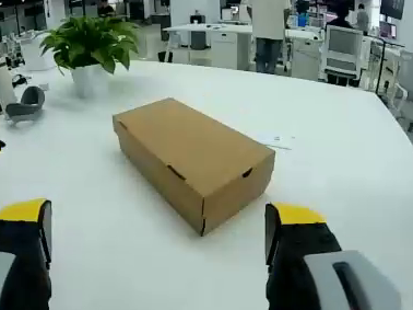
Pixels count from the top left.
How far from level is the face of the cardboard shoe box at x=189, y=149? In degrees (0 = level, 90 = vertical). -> 1 degree
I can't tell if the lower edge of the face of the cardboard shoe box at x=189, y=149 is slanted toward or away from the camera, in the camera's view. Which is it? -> toward
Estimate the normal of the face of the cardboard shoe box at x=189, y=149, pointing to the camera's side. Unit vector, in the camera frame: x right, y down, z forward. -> [0.02, -0.78, -0.62]
